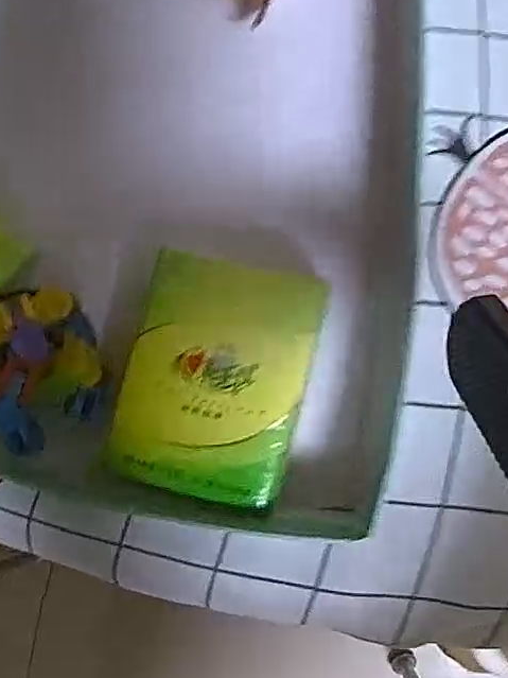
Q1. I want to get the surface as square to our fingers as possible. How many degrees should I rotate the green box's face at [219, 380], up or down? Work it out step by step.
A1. Normal (right, down, forward): x=-0.11, y=-0.02, z=-0.99
Fingers: x=-0.12, y=-0.58, z=0.80
Result: turn it 37 degrees down

